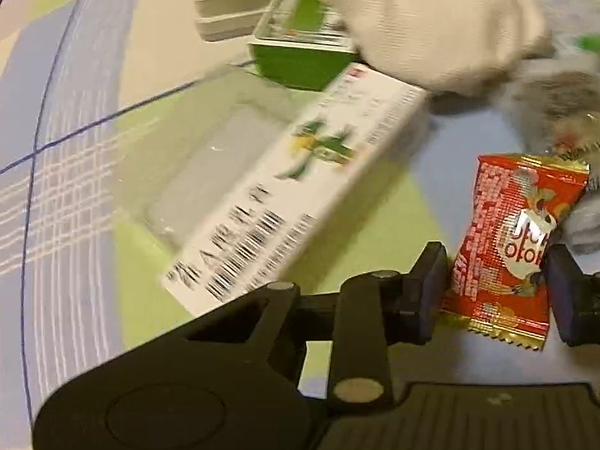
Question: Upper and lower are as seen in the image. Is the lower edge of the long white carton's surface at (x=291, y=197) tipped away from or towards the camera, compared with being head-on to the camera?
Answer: towards

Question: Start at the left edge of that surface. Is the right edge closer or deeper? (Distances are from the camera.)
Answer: closer

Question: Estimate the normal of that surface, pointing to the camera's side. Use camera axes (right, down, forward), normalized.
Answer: (-0.28, -0.47, -0.83)

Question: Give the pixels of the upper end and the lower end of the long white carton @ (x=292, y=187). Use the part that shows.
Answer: (x=405, y=69) and (x=189, y=311)

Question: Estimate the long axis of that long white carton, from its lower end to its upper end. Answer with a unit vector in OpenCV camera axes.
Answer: (0.64, -0.74, 0.20)

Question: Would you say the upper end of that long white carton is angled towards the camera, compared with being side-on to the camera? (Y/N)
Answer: N

